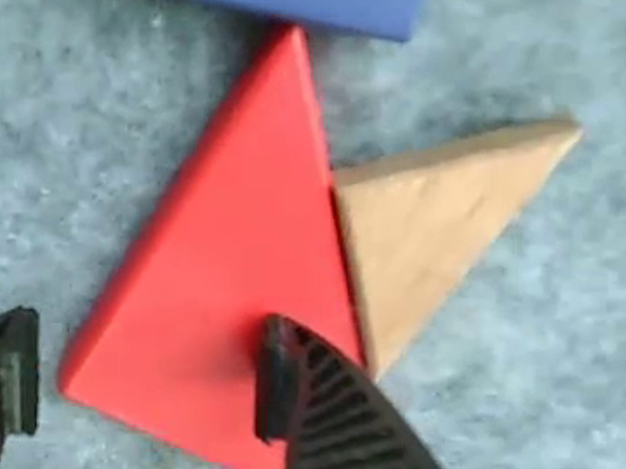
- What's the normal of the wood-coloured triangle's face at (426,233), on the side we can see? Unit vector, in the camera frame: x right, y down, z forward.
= (0.20, 0.52, -0.83)
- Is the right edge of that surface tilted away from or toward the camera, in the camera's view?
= away from the camera
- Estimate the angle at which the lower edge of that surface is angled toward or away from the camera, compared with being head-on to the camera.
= away from the camera by 33 degrees
